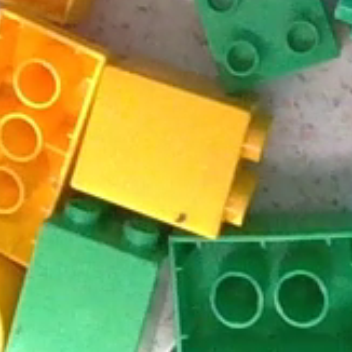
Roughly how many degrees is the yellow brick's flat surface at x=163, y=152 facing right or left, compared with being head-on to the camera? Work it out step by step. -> Normal (right, down, forward): [-0.19, 0.19, -0.96]
Result: 12 deg left
